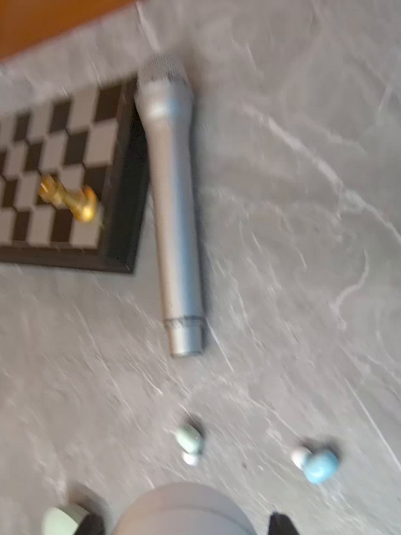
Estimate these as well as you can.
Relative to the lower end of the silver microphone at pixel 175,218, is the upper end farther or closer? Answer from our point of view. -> farther
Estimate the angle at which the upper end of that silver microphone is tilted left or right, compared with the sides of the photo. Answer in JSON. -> {"direction": "left", "degrees": 5}
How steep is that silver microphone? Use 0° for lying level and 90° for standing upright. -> 4 degrees
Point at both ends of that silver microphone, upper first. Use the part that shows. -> 160,54 and 188,355
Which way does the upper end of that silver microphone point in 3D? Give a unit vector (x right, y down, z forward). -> x=-0.11, y=-0.96, z=0.27
